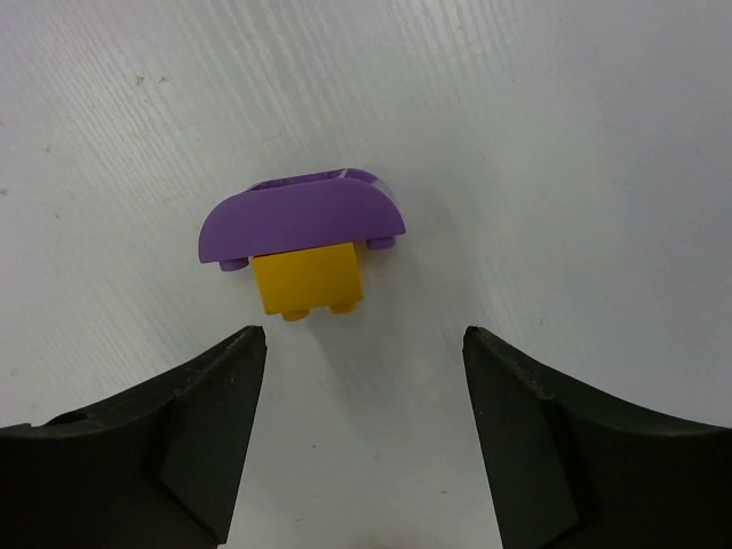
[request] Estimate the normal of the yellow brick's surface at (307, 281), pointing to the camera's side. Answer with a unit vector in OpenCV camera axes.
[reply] [0.00, 0.34, -0.94]
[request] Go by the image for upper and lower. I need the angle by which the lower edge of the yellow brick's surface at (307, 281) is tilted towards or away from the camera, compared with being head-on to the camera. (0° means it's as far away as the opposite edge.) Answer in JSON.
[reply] {"direction": "away", "degrees": 21}
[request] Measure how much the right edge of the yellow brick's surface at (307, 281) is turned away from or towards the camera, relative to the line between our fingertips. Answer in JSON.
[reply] {"direction": "away", "degrees": 1}
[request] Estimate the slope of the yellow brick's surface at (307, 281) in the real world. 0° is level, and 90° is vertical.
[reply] 1 deg.
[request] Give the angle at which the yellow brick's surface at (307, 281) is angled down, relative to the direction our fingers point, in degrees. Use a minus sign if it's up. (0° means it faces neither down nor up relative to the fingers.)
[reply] -30
